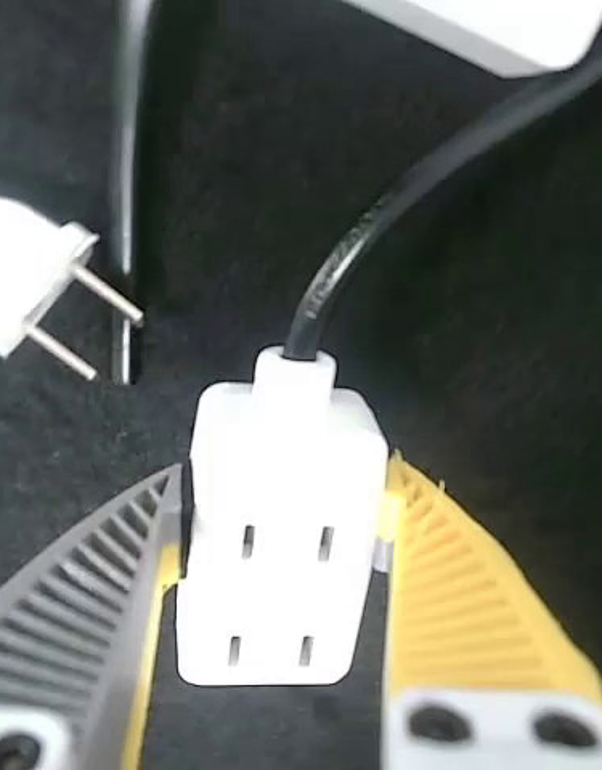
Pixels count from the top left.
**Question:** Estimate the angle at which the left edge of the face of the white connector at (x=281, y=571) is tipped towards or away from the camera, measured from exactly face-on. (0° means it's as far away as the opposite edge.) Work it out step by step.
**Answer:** Normal (right, down, forward): [0.10, 0.36, -0.93]
Result: Towards the camera by 5°

